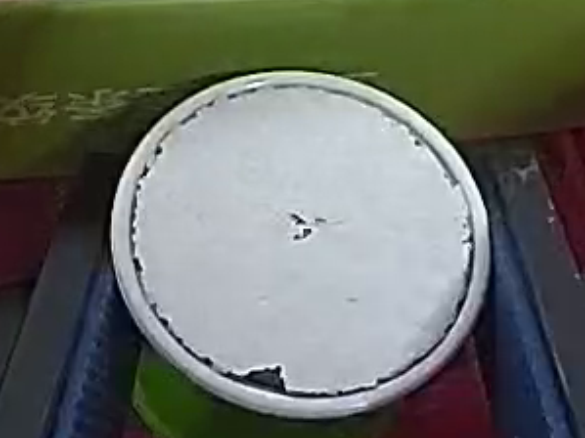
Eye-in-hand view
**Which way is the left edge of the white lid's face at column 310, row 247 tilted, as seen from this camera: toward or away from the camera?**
toward the camera

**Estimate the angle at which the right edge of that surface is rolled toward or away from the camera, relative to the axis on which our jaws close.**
8° away from the camera

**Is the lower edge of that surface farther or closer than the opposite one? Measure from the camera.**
closer

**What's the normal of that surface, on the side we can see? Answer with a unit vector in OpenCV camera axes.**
(0.15, -0.38, -0.91)

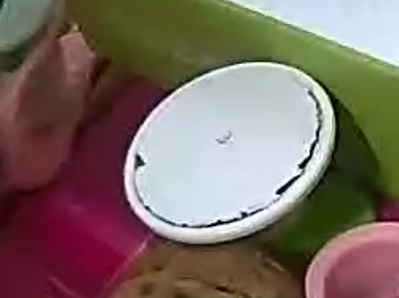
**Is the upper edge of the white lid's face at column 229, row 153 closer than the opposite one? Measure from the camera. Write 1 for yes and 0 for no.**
0

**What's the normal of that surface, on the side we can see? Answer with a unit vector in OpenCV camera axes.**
(-0.38, -0.62, -0.69)

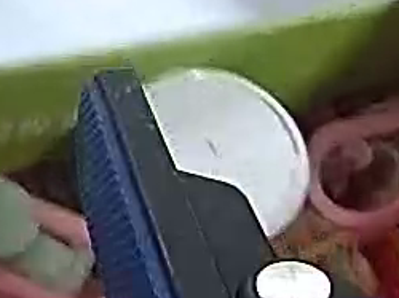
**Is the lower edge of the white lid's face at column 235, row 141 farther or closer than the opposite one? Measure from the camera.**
closer

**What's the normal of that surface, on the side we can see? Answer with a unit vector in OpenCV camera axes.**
(0.30, -0.50, -0.81)

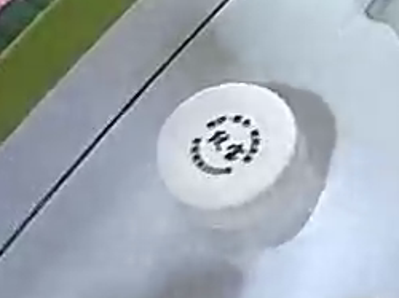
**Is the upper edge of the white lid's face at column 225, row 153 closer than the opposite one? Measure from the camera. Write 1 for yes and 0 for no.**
0

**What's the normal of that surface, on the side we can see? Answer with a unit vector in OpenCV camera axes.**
(-0.32, -0.53, -0.79)

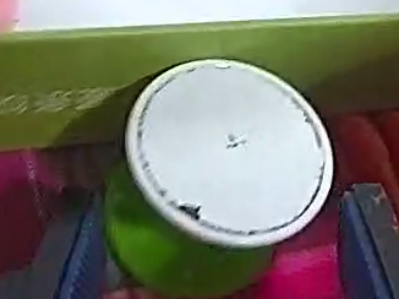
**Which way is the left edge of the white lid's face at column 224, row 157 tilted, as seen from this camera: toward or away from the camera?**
toward the camera

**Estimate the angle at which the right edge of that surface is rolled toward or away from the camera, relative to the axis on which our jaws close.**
15° away from the camera

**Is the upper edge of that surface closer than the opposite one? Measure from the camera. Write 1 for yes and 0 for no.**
0

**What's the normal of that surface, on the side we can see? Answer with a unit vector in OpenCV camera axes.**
(0.26, -0.46, -0.85)

